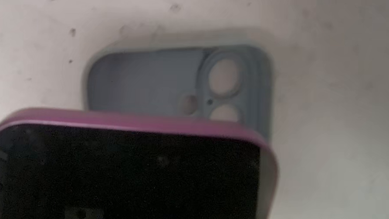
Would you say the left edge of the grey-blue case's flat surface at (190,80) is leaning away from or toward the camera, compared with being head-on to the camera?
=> toward the camera
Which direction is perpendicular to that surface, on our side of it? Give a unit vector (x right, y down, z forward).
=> [0.34, 0.17, -0.93]
